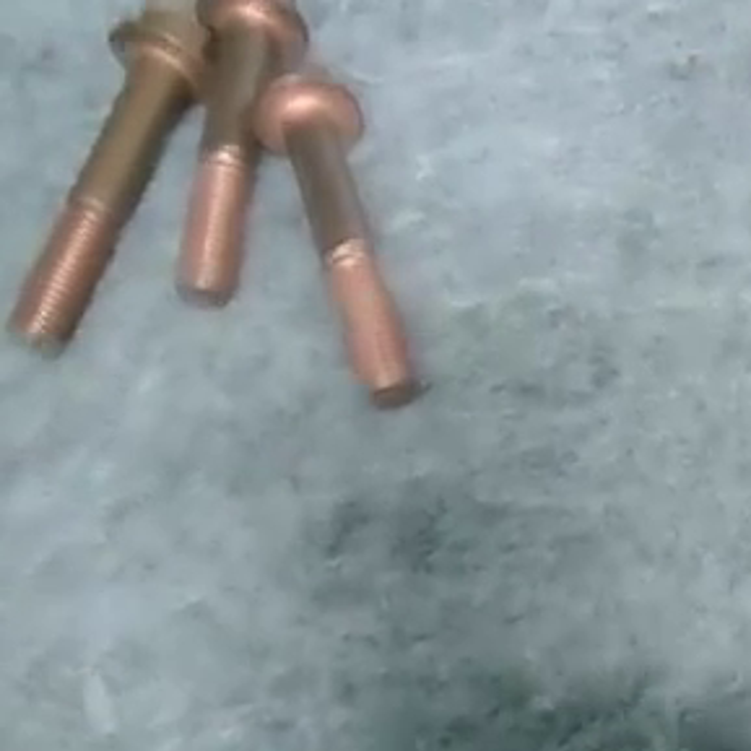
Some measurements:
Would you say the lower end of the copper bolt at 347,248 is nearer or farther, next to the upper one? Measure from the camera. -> nearer
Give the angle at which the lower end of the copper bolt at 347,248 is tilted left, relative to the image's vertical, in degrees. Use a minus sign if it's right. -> -17
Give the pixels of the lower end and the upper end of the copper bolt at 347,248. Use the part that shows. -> 394,406 and 296,74
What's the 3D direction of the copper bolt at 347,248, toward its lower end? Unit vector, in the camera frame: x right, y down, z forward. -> [0.18, 0.75, -0.64]
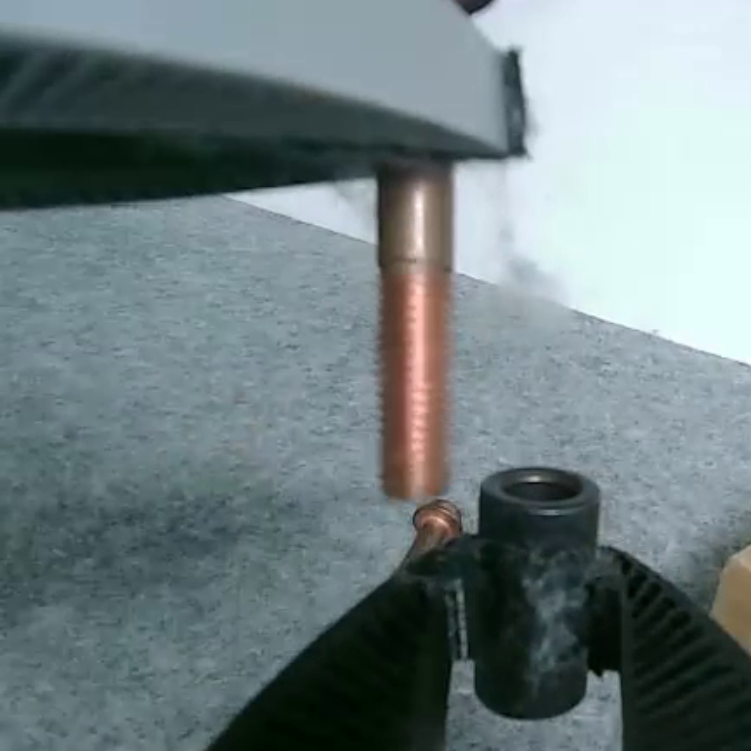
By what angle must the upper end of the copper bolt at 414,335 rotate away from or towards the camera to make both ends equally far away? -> turn it 8° towards the camera
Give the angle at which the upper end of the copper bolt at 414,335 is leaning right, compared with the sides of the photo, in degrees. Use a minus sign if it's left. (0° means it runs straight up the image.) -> -1
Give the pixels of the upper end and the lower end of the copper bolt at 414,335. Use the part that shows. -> 412,164 and 415,498
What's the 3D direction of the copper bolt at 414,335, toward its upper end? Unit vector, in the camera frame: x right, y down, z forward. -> [0.00, -1.00, 0.09]
